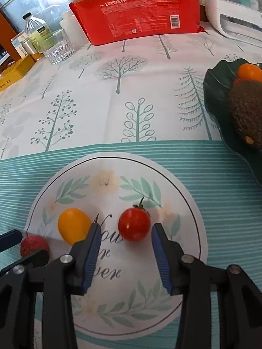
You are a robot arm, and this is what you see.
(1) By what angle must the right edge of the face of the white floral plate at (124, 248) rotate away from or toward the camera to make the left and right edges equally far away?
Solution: turn it 14° away from the camera
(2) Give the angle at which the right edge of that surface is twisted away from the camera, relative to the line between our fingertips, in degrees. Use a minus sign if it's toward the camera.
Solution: -14
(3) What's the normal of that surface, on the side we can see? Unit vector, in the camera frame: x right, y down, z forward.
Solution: x=-0.21, y=-0.37, z=-0.90
